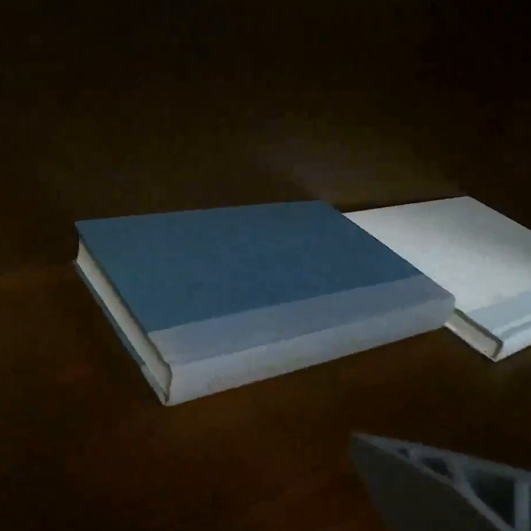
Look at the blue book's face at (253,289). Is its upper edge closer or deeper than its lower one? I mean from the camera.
deeper
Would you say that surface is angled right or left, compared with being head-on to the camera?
right
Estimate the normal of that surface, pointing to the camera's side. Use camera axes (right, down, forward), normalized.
x=0.25, y=-0.83, z=-0.50
